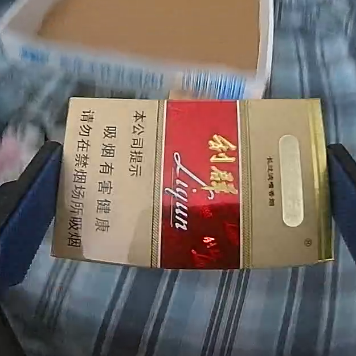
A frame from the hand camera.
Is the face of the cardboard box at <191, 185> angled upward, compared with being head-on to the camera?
yep
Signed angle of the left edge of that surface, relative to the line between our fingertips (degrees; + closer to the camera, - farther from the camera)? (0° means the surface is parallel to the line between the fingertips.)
-1
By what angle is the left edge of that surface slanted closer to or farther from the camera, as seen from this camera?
1° farther
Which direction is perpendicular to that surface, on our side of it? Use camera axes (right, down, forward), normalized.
[-0.05, -0.19, -0.98]
